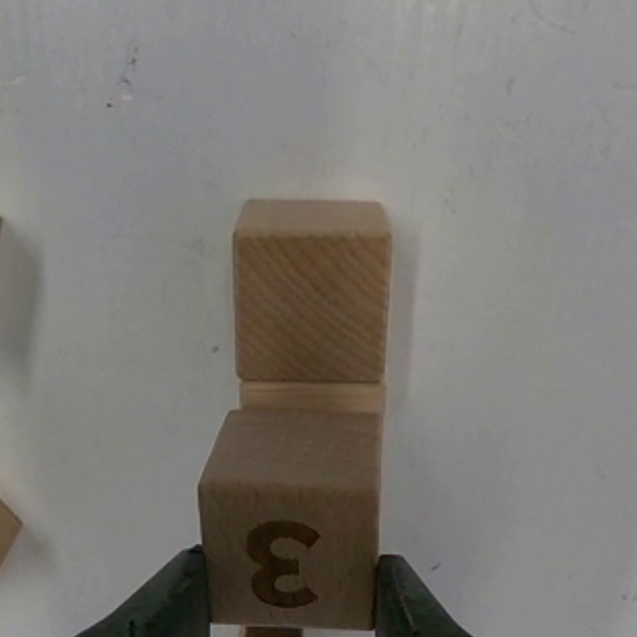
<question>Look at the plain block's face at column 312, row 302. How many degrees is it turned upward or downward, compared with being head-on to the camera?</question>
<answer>18° downward</answer>
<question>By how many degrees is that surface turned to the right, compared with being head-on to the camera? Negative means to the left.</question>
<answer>0</answer>
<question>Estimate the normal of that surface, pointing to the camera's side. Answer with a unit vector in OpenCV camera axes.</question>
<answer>[0.00, 0.34, -0.94]</answer>
